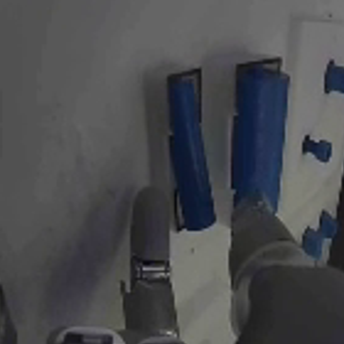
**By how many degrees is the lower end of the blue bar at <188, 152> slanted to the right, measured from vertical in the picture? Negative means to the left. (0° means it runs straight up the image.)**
7

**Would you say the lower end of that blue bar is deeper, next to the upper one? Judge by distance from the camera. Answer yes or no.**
yes

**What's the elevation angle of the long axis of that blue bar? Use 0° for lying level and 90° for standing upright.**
10 deg

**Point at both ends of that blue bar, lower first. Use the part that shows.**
<198, 230> and <179, 73>

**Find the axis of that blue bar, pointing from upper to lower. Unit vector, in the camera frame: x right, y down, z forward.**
(0.16, 0.96, 0.21)

